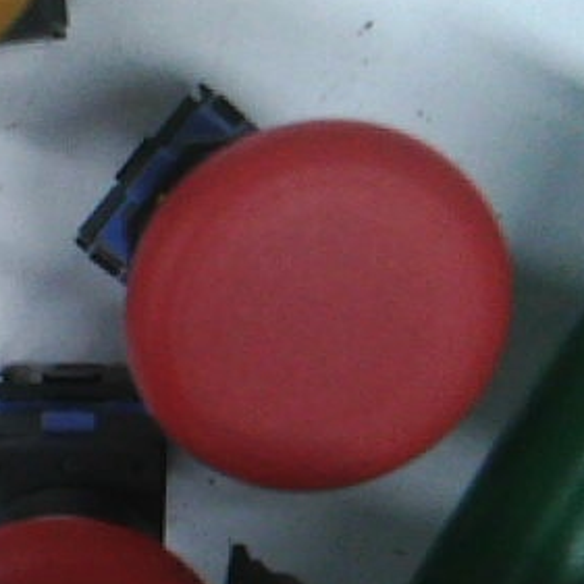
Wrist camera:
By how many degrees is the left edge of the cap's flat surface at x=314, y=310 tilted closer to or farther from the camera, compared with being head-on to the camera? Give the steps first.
Normal (right, down, forward): (0.20, 0.20, -0.96)
Result: Closer to the camera by 13°.
